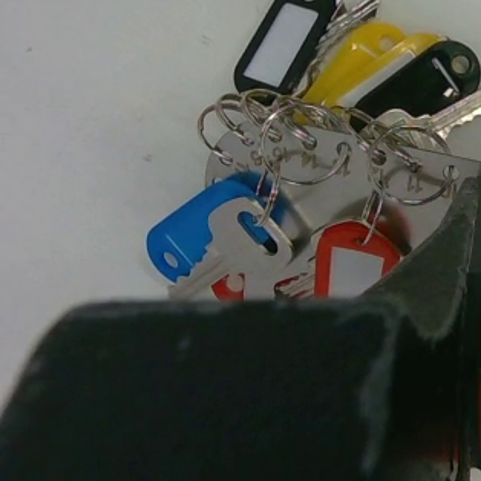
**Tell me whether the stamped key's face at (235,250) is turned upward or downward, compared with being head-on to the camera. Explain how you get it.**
Normal (right, down, forward): [-0.53, 0.34, -0.78]
Result: down

